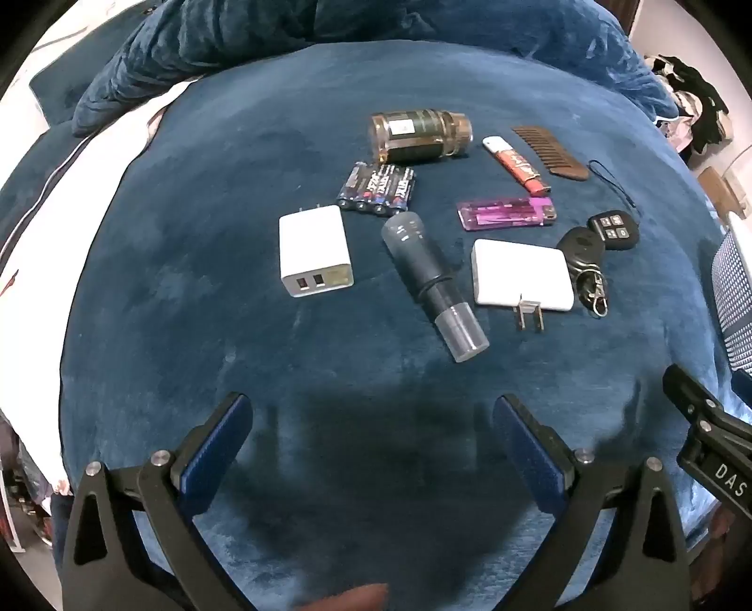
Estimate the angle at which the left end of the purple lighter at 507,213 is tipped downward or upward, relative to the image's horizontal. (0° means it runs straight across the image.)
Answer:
downward by 5°
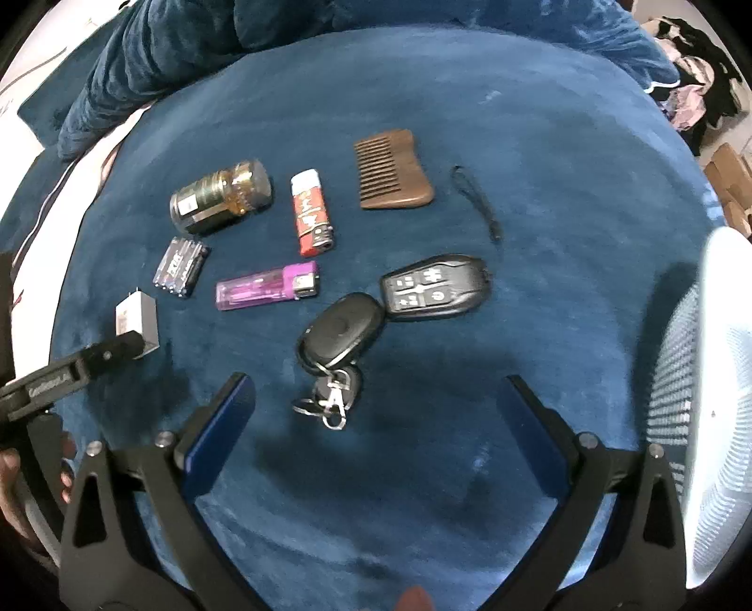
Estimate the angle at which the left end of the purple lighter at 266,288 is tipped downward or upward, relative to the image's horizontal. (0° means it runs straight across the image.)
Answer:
downward by 10°
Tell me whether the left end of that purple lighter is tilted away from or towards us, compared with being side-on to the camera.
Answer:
away from us
